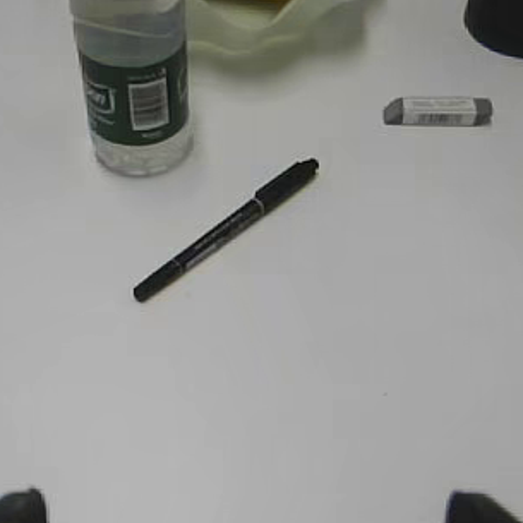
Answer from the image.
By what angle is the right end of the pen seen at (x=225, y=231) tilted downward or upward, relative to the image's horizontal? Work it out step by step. Ends: right (x=317, y=162); left (x=135, y=298)
Result: Up by 37°
